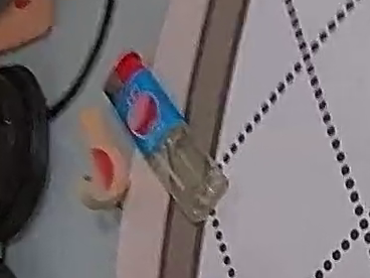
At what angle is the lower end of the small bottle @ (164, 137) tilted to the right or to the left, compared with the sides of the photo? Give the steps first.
Ends: lower (215, 213); upper (116, 60)
Result: 33 degrees to the right
